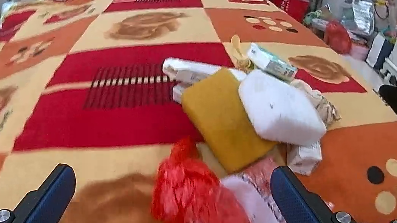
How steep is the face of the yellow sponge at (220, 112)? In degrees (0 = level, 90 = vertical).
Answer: 28 deg
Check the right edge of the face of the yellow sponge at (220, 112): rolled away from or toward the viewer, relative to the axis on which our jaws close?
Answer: Toward
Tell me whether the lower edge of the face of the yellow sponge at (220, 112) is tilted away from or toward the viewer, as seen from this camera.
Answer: Toward
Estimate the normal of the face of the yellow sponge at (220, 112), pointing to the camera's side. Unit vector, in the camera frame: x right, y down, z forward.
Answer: (-0.15, -0.41, -0.90)
